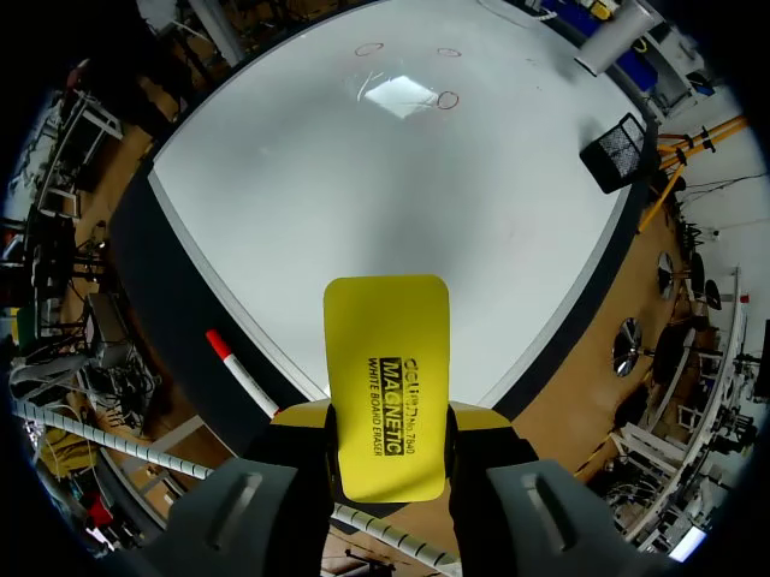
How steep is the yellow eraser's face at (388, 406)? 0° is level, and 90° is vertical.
4°.

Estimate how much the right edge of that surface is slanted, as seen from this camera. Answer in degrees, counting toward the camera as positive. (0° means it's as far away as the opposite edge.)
0

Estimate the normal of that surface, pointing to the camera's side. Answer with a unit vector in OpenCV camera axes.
(-0.01, -0.10, -1.00)

